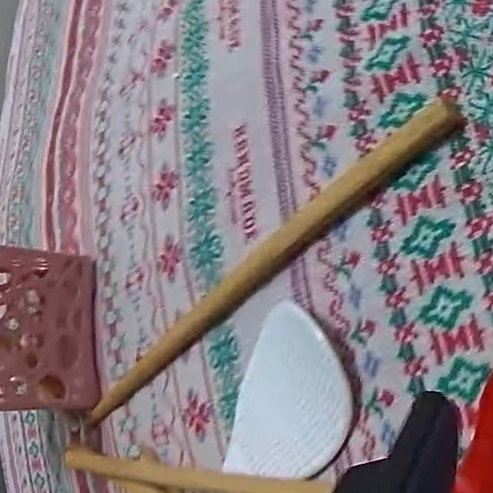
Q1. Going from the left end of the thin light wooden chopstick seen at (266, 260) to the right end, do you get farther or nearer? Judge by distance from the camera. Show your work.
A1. Ends: right (456, 107); left (91, 424)
Axis, left to right (right, down, forward): (0.56, -0.49, -0.67)
Result: Nearer

